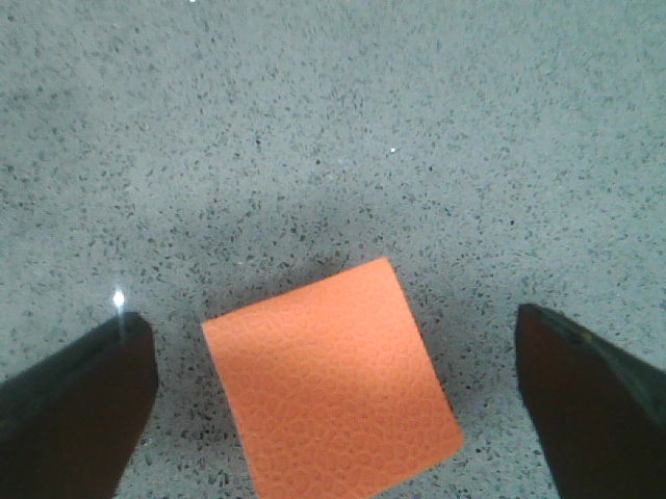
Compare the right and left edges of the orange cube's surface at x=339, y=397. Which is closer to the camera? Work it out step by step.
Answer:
Normal (right, down, forward): x=0.16, y=-0.32, z=-0.93
Result: Left
